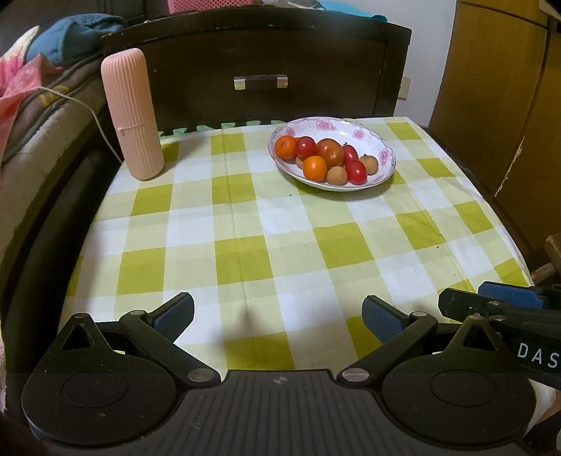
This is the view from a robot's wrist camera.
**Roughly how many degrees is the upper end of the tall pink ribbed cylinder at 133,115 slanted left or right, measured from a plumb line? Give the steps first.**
Ends: upper 123,50; lower 148,179
Axis, lower to upper (right, down, forward): x=0.09, y=-0.67, z=-0.73
Up: x=0.04, y=-0.65, z=-0.76
Result: 4 deg right

